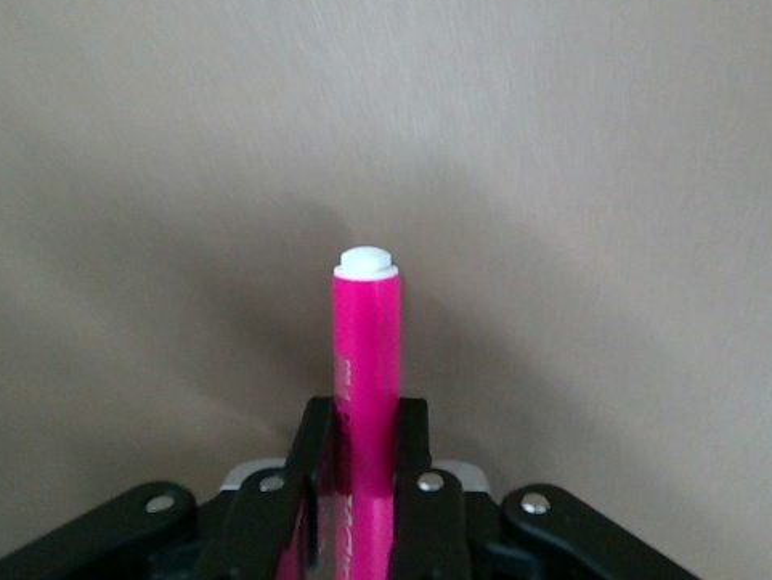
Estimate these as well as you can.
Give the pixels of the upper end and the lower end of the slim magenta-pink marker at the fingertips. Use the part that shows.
(367,246) and (364,579)
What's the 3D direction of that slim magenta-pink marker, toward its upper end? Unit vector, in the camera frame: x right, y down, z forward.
(0.01, -0.97, -0.26)
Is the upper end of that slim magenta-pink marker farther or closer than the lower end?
closer
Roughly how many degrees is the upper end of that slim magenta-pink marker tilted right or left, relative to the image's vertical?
0°
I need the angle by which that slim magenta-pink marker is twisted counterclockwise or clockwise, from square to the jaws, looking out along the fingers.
2° clockwise
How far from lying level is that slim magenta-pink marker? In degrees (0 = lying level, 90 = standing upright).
2°
